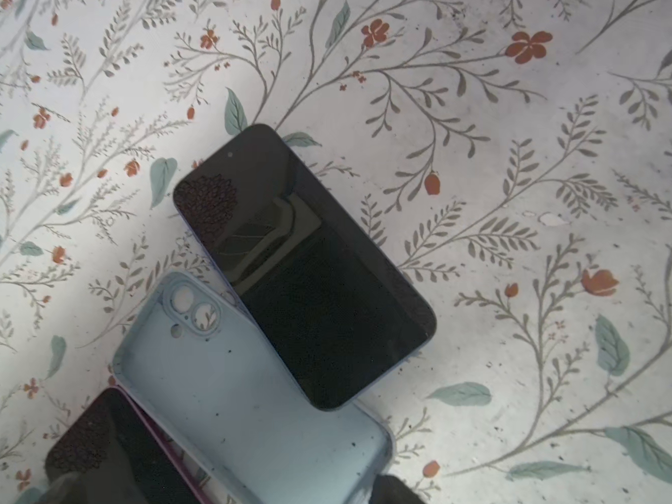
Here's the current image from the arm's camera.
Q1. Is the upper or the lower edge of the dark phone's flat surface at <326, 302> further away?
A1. upper

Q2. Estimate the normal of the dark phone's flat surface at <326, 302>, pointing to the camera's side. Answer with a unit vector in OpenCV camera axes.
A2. x=0.08, y=-0.40, z=-0.91

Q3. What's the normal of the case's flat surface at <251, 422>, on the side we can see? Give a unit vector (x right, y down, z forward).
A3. x=0.02, y=-0.31, z=-0.95

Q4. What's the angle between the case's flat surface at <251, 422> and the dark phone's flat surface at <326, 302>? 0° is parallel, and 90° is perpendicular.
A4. 6°

